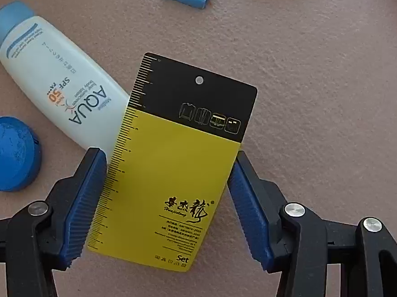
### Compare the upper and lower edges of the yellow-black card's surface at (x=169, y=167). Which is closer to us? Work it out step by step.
Normal (right, down, forward): [0.04, 0.19, -0.98]
Result: The upper edge

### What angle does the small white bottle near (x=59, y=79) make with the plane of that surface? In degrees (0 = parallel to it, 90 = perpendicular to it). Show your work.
Ends: upper (x=1, y=8); lower (x=122, y=146)
Axis, lower to upper (right, down, forward): [-0.74, -0.67, -0.01]
Other normal: [0.04, 0.19, -0.98]
Result: 9 degrees

